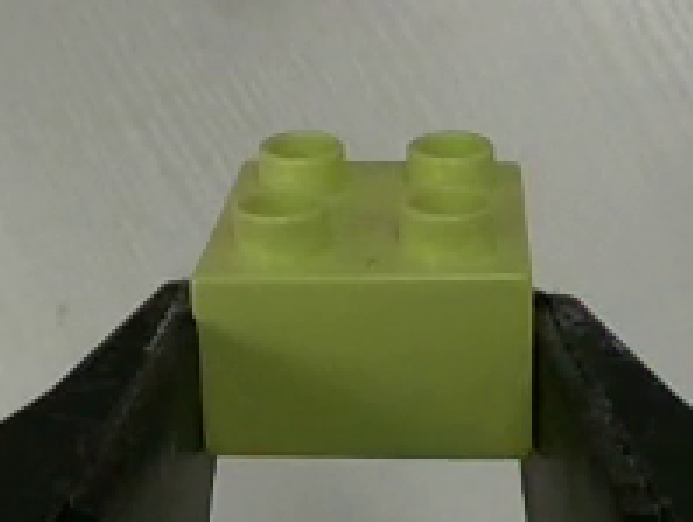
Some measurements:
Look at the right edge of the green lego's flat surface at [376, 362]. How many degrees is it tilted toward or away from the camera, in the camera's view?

4° toward

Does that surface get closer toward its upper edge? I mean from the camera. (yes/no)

Yes

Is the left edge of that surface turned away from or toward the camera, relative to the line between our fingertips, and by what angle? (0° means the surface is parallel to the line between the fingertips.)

3° away

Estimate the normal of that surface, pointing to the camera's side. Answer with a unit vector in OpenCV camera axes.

(-0.07, 0.42, -0.91)

